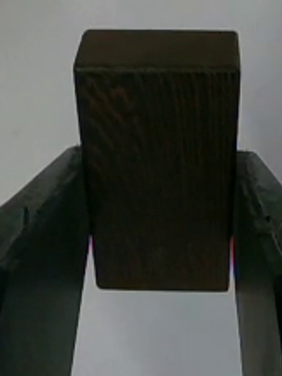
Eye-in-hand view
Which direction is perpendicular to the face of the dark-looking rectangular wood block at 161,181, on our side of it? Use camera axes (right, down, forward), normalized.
x=-0.07, y=0.67, z=-0.74
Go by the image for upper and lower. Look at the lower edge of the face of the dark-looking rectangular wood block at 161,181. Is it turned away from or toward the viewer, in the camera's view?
Away from the viewer
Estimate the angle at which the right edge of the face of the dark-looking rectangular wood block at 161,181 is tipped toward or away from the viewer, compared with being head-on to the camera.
Toward the viewer by 3 deg
